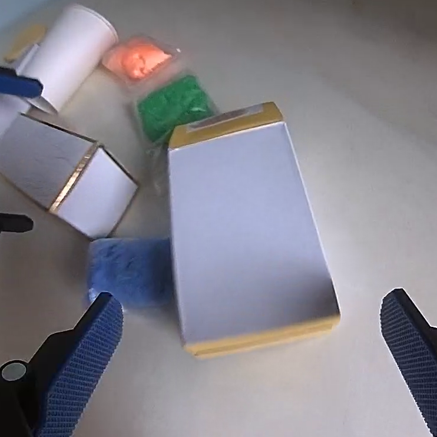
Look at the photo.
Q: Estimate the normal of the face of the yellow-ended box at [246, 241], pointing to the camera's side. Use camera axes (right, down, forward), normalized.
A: (-0.25, -0.45, -0.86)
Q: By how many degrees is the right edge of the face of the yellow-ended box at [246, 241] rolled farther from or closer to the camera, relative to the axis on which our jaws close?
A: closer to the camera by 11 deg
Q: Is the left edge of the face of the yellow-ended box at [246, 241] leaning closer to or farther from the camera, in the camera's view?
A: farther from the camera
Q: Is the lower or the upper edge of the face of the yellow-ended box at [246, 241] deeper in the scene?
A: the upper edge
